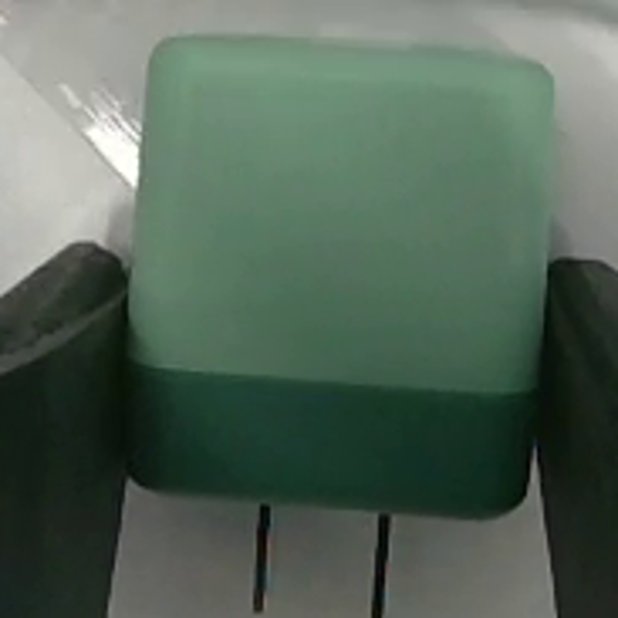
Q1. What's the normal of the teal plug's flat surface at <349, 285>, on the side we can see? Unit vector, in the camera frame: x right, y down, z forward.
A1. x=-0.06, y=0.13, z=-0.99

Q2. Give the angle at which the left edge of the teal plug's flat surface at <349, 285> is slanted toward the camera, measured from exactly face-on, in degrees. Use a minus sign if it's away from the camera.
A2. -2

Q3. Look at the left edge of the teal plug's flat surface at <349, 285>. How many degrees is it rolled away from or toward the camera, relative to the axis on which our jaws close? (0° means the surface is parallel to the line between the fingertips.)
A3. Away by 2 degrees.

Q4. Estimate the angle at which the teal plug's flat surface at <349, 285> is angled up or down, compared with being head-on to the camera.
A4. Down by 7 degrees.

